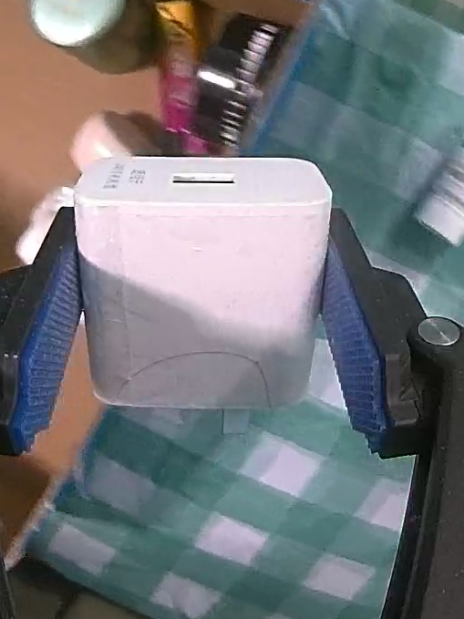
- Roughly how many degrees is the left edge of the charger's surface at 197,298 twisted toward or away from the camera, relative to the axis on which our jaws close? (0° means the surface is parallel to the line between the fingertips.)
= Away by 1°
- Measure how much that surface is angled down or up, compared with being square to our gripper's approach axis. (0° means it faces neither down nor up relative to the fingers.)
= Up by 5°
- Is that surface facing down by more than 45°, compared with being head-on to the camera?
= Nope
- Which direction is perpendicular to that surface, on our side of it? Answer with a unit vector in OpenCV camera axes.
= [0.04, 0.54, -0.84]
